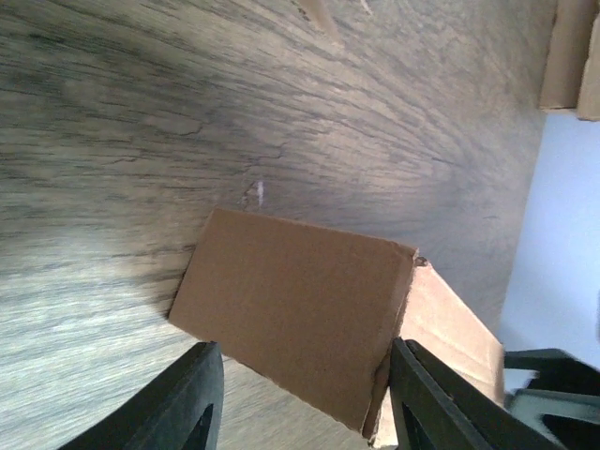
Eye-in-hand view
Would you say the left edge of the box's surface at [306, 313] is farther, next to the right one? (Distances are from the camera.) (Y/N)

Y

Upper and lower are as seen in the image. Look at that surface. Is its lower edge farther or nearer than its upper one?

Nearer.

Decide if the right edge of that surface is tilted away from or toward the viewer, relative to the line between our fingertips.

Toward.

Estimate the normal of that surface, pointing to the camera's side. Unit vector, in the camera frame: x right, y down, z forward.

(-0.54, -0.41, -0.73)

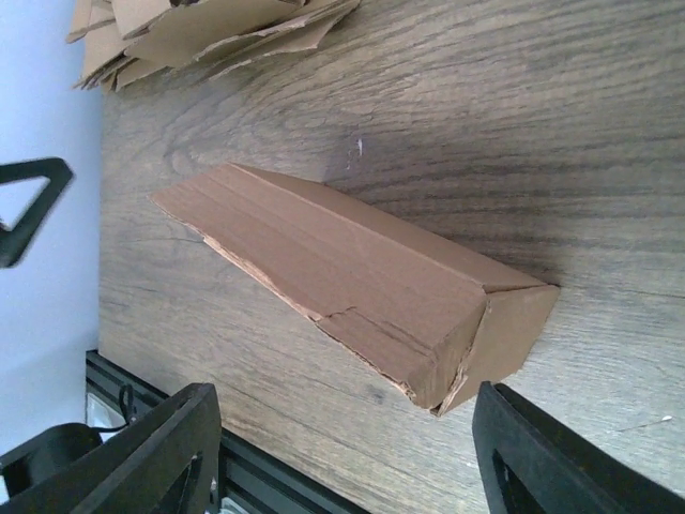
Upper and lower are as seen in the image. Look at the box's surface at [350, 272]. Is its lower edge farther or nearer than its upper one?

Nearer.

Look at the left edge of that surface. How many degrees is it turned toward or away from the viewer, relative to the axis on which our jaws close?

2 degrees away.

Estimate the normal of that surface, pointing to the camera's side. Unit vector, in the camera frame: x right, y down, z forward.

(-0.04, -0.80, -0.59)

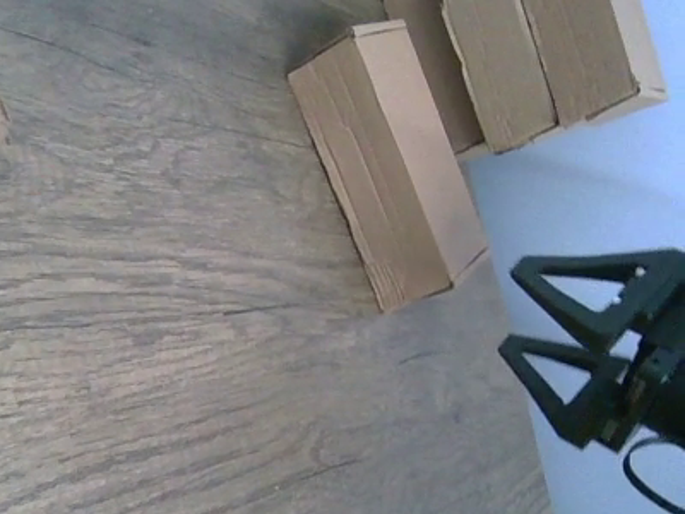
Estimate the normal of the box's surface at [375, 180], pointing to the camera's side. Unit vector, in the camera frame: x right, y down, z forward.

(-0.39, 0.27, -0.88)

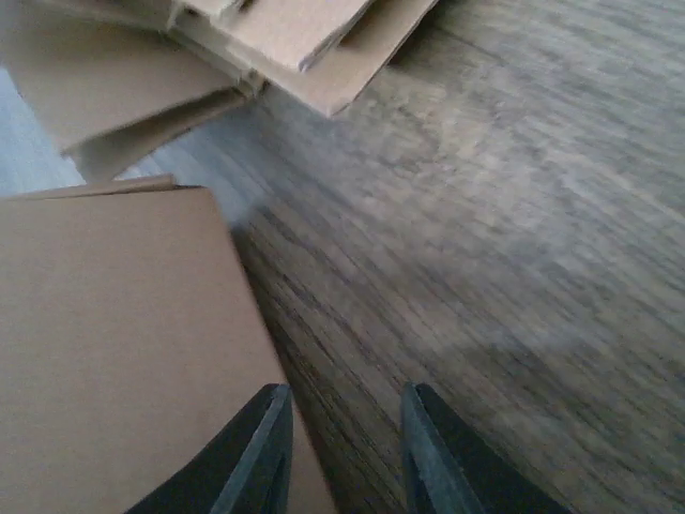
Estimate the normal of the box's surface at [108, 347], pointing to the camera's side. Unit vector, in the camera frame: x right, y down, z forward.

(0.46, -0.55, -0.69)

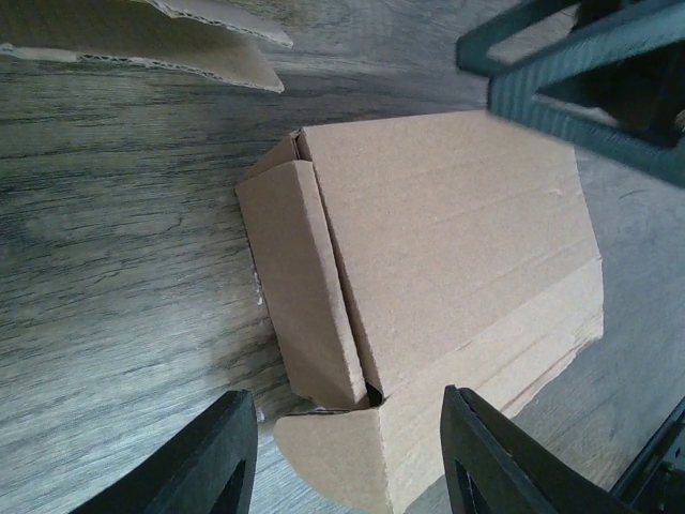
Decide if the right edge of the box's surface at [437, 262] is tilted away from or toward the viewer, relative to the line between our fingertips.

Away.

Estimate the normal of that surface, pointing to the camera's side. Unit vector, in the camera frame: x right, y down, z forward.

(0.58, -0.11, -0.81)

